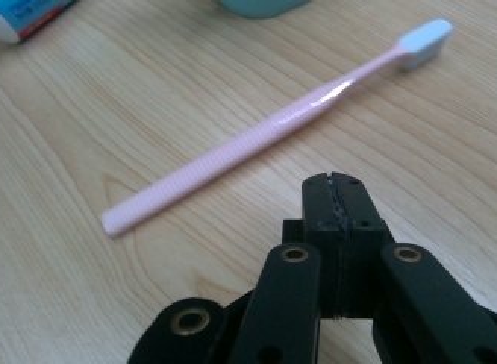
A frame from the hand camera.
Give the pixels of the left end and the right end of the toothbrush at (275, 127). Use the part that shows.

(103, 229) and (451, 24)

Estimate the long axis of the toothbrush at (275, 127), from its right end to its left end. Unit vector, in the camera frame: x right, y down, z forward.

x=-0.85, y=0.52, z=0.01

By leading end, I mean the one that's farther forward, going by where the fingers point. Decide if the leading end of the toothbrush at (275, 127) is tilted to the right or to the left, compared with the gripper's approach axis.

Right

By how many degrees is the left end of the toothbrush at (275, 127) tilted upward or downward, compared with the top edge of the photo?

Down by 31°

